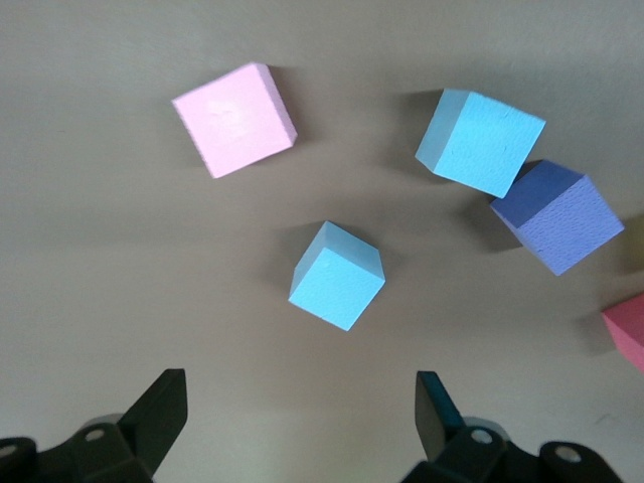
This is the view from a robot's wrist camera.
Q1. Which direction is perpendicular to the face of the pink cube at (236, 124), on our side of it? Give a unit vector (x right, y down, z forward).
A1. [0.01, 0.40, -0.92]

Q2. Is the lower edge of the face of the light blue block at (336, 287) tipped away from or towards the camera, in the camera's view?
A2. Away.

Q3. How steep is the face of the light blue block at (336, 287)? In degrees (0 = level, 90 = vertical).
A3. 0°.

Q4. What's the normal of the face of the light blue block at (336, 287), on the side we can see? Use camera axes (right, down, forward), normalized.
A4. [-0.01, 0.39, -0.92]

